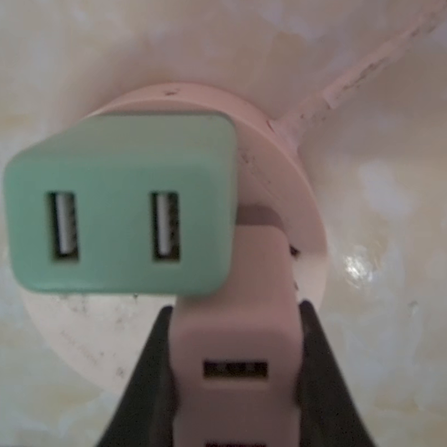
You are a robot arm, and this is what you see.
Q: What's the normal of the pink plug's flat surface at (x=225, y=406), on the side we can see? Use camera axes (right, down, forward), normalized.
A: [-0.03, 0.43, -0.90]
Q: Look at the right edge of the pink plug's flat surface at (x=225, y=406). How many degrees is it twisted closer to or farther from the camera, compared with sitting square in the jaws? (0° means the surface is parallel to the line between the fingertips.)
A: closer to the camera by 1°
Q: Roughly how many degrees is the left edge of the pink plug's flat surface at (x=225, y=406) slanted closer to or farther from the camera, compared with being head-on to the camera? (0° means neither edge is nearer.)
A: farther from the camera by 2°
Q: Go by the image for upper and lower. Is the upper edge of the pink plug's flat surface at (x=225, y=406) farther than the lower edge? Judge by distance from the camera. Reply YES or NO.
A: NO
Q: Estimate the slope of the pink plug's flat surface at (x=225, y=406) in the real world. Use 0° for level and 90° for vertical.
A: 4°
